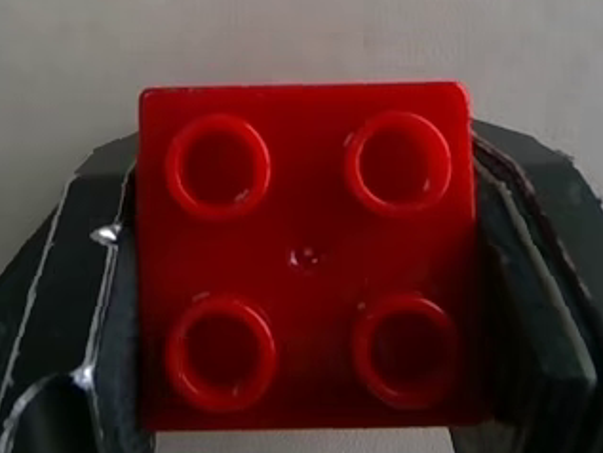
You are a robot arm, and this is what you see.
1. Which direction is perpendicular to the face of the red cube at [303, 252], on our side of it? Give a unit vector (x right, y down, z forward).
[0.04, 0.05, -1.00]
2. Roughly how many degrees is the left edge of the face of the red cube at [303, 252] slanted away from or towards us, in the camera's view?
2° towards
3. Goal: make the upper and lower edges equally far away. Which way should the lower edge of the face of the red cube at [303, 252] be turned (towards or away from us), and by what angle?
turn it 5° towards us
